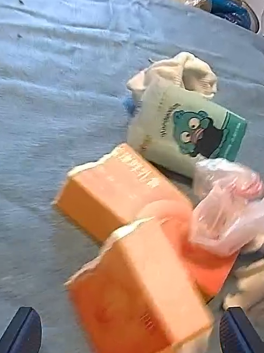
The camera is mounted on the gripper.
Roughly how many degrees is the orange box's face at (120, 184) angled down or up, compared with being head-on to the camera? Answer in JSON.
{"direction": "up", "degrees": 38}
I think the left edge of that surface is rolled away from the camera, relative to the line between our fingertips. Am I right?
No.
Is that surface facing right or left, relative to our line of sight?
Right.
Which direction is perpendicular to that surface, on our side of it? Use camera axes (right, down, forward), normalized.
(0.33, -0.60, -0.73)
